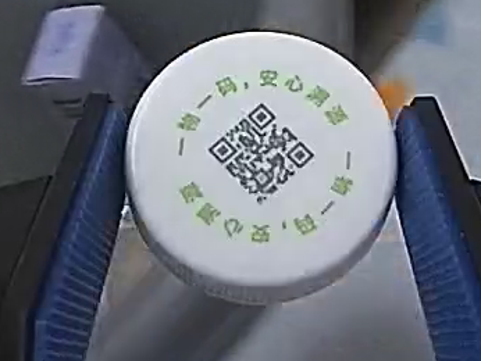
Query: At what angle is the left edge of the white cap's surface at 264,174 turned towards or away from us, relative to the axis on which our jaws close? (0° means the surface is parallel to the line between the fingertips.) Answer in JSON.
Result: {"direction": "towards", "degrees": 1}
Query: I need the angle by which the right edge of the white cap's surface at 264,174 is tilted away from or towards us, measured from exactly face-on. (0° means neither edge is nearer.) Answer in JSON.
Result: {"direction": "away", "degrees": 1}
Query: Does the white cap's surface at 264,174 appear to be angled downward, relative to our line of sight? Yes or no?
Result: no
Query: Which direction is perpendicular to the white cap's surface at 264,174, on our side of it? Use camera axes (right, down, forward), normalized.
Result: [-0.01, -0.24, -0.97]
